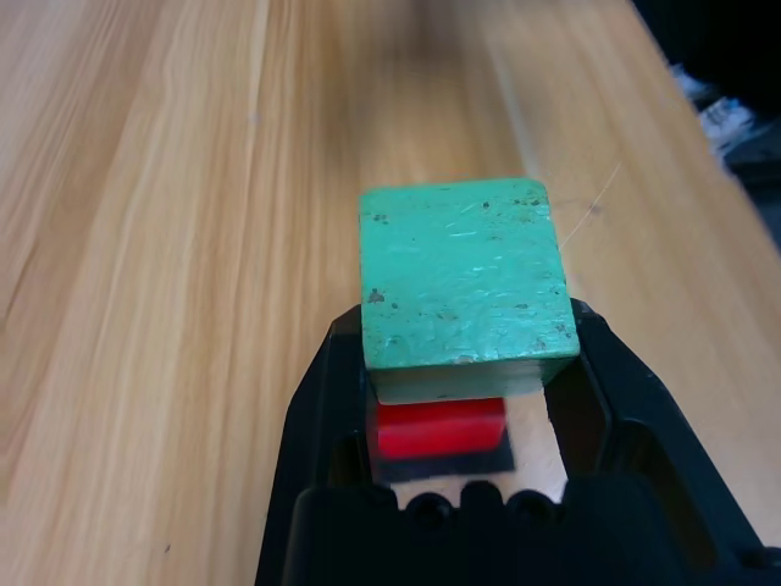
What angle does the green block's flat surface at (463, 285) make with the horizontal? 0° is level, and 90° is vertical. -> 7°
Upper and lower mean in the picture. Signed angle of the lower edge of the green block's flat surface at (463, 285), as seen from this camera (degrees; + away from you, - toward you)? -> -24
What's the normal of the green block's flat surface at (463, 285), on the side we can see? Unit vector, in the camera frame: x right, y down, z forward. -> (-0.05, -0.39, -0.92)
